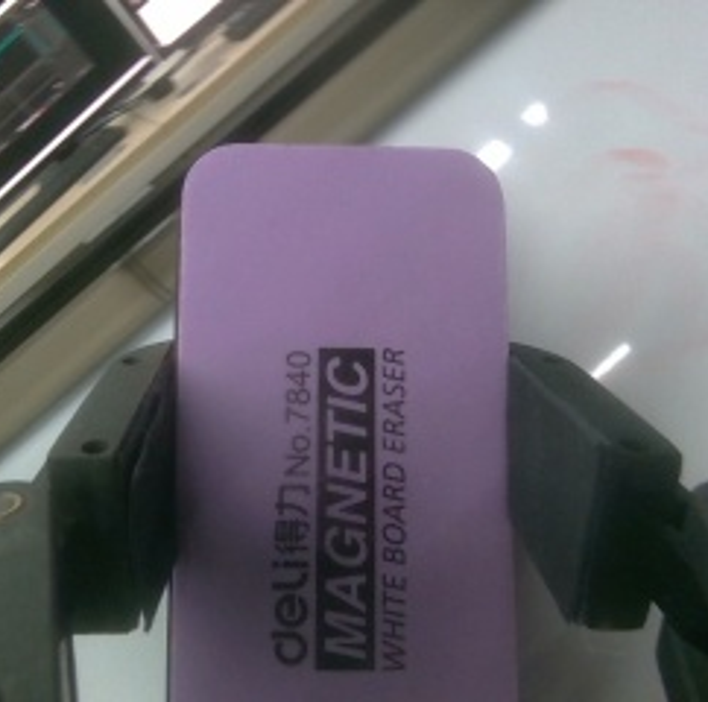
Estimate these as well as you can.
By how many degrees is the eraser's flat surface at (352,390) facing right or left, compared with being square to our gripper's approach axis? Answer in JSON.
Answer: {"direction": "left", "degrees": 5}
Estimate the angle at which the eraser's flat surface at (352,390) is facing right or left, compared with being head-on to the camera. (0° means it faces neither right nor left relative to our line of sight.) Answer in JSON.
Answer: {"direction": "right", "degrees": 2}
